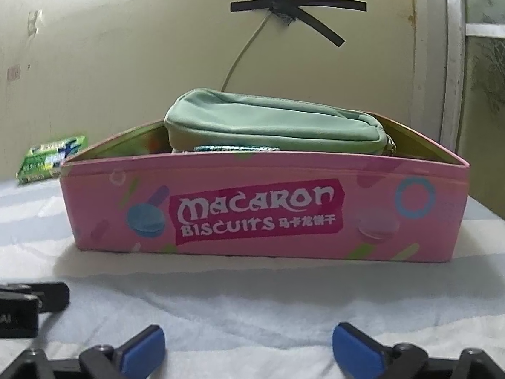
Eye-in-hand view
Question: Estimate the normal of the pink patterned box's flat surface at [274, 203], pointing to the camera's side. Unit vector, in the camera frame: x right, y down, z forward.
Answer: (-0.11, 0.36, -0.93)

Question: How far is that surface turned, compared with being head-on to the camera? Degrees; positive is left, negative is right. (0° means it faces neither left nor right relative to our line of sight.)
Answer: 3

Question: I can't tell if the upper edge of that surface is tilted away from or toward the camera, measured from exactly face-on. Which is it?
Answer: toward the camera

